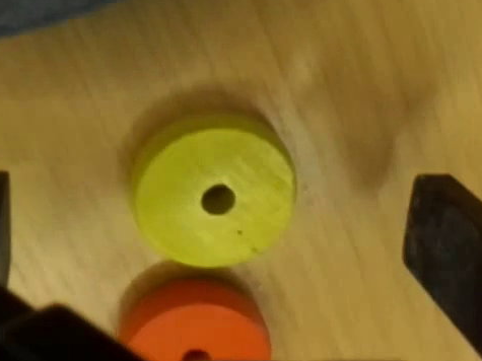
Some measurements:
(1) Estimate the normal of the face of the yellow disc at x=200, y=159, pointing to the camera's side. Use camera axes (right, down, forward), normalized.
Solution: x=0.21, y=0.45, z=-0.87
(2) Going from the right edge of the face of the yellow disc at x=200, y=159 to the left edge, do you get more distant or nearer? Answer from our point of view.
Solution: Nearer
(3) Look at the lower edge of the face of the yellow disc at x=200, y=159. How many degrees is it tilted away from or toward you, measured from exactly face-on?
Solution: Away by 26°
